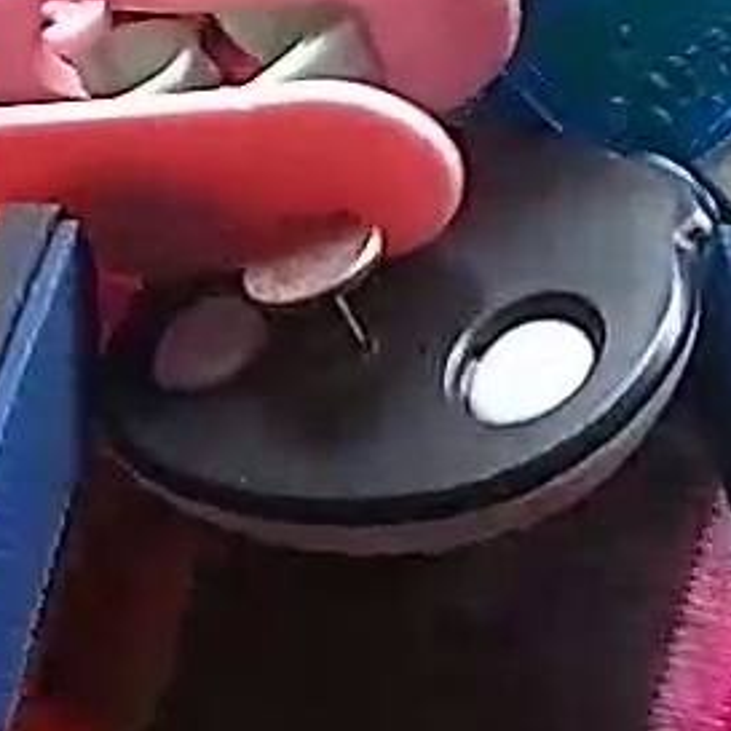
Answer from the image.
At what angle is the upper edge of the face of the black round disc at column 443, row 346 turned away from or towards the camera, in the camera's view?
32 degrees away.
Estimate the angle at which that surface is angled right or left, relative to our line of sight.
12 degrees left.
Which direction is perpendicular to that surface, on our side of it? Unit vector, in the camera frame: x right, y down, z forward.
(-0.22, -0.51, -0.83)
